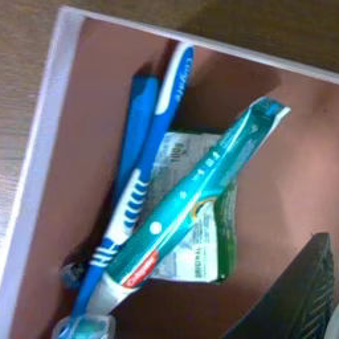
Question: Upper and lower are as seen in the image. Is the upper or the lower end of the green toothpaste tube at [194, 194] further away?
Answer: lower

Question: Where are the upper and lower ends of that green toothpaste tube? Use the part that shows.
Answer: [277, 100] and [90, 313]

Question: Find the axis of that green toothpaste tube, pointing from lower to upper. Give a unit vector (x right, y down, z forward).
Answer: x=0.58, y=-0.74, z=-0.34

